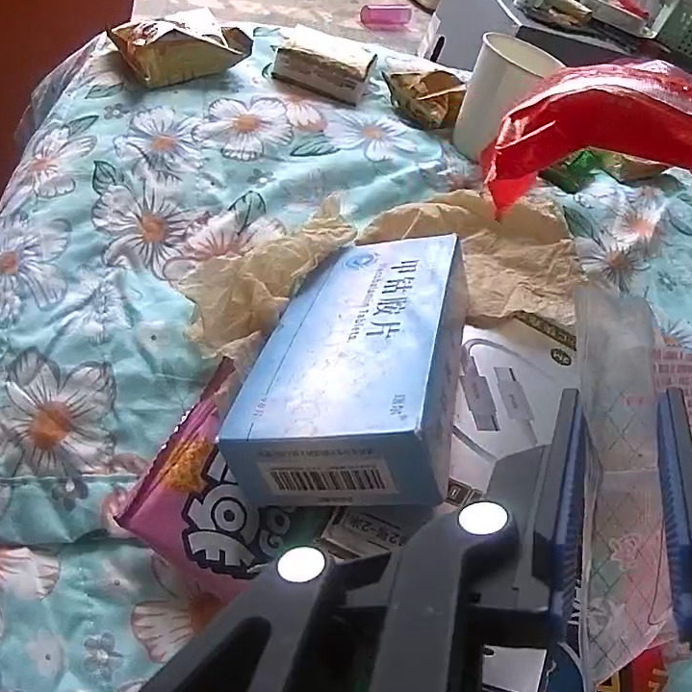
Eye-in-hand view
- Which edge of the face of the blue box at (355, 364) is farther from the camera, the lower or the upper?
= upper
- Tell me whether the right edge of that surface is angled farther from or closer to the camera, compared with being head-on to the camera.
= closer
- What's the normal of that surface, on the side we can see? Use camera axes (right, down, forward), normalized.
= [-0.24, -0.80, -0.55]
